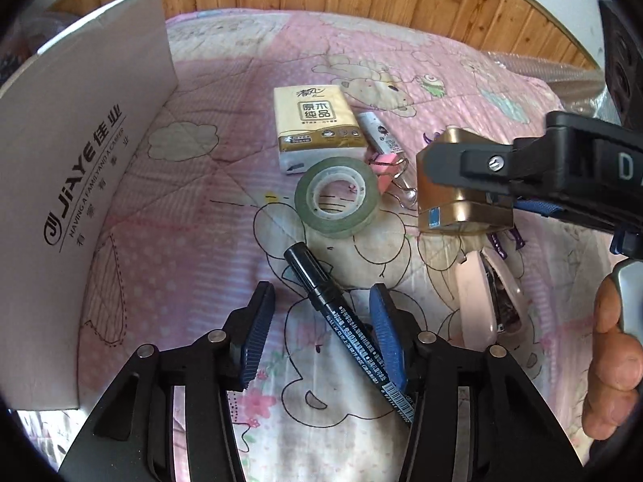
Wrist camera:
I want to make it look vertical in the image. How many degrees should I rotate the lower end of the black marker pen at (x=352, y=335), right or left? turn it left by 34°
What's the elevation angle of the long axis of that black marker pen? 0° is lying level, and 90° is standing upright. 1°
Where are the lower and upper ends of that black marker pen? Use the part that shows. (x=414, y=422) and (x=293, y=244)
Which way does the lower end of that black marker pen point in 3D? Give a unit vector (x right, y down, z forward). [0.53, 0.79, -0.31]
